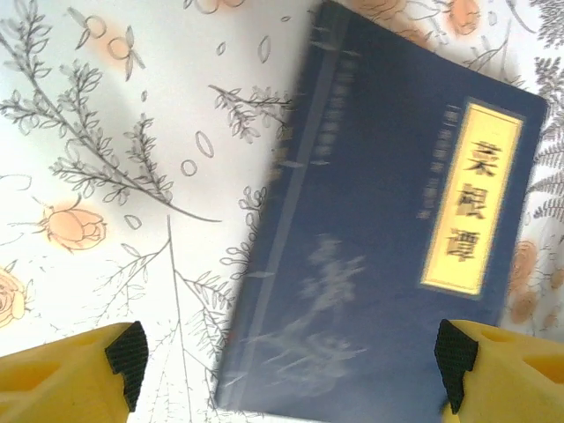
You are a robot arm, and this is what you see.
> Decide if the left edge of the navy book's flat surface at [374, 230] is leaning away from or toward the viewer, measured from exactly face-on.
toward
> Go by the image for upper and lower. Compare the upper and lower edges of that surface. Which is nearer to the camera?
upper
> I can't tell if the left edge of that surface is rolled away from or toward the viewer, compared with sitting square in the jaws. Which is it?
toward
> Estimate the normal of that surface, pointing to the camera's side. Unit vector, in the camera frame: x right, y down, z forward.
[0.20, 0.13, -0.97]
